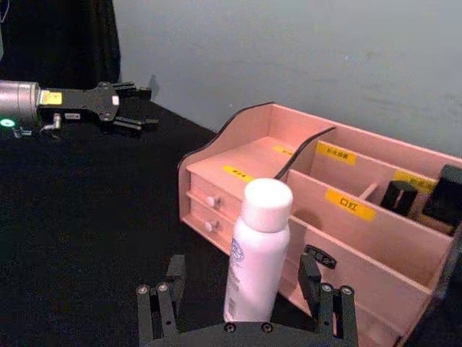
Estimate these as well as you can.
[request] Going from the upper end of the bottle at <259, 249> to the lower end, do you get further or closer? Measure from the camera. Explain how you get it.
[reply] Ends: lower <245, 326>; upper <272, 179>
Axis, upper to lower (right, down, forward): (-0.11, 0.91, 0.39)
Result: further
